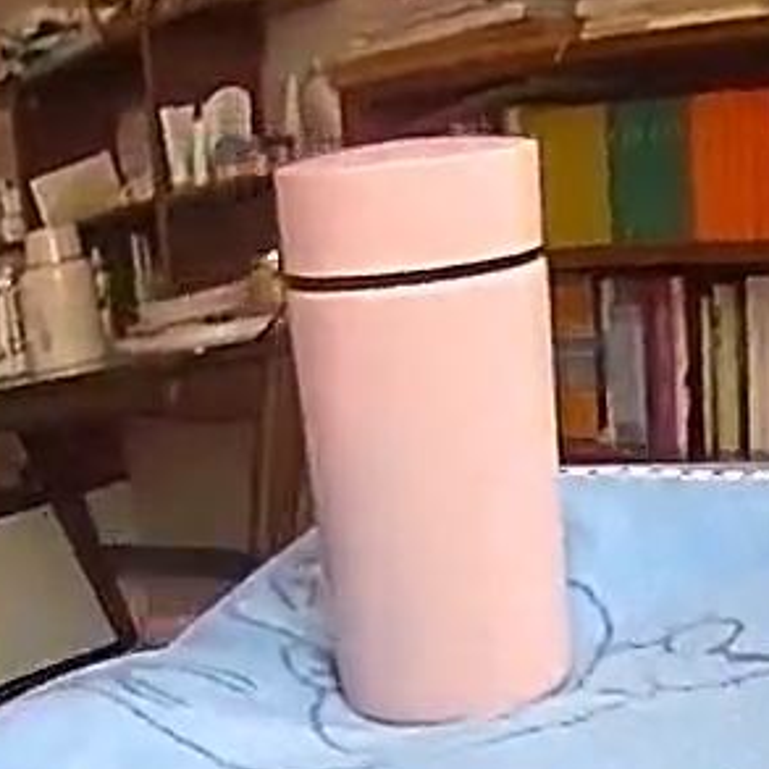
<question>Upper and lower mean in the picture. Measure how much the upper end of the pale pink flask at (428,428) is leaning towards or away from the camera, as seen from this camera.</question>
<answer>towards the camera by 16 degrees</answer>
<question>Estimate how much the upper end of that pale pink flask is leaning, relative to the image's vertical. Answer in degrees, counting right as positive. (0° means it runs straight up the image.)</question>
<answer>-5</answer>
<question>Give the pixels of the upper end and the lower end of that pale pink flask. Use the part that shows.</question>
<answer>(403,140) and (458,722)</answer>
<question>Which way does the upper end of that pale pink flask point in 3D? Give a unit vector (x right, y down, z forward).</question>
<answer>x=-0.12, y=-0.96, z=-0.24</answer>
